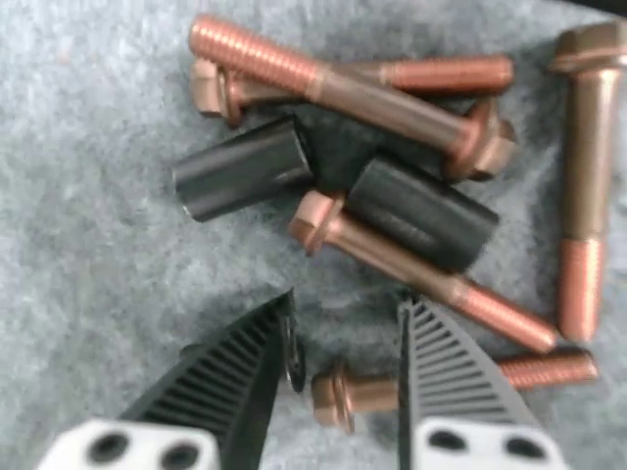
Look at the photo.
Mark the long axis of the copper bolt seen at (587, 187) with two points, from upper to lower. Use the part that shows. (597, 24) and (575, 340)
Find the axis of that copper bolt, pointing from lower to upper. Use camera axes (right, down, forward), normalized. (-0.07, -0.97, -0.23)
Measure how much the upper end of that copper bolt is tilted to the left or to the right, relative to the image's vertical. 4° right
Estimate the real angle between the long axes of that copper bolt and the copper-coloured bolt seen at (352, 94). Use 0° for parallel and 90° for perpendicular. 65°
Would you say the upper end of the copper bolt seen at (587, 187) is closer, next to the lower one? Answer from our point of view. Yes
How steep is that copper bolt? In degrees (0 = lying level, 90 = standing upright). 1°
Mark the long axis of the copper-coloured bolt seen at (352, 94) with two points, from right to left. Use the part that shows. (510, 157) and (191, 29)
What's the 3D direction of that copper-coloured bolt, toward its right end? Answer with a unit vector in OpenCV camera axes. (0.93, 0.37, 0.00)
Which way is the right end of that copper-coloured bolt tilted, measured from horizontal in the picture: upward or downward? Down
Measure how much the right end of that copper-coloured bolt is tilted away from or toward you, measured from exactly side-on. 2° toward
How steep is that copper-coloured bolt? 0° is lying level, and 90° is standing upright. 5°
